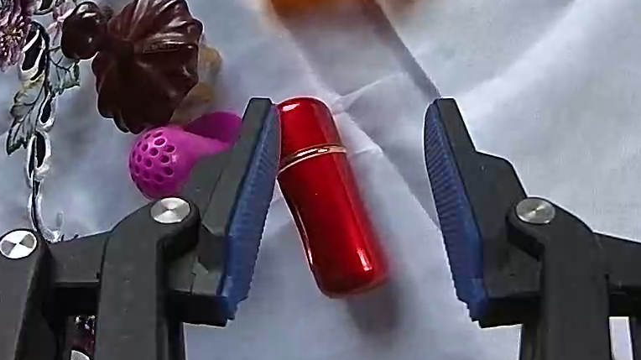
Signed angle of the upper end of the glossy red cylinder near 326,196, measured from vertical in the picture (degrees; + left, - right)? 17
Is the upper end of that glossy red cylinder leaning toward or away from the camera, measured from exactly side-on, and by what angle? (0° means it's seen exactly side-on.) away from the camera by 11°
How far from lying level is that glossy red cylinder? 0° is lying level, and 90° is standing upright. 1°
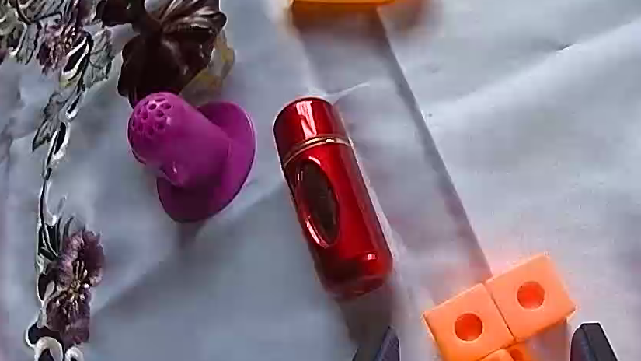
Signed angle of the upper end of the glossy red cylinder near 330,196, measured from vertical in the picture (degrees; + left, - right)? 18
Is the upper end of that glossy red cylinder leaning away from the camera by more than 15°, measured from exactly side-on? yes
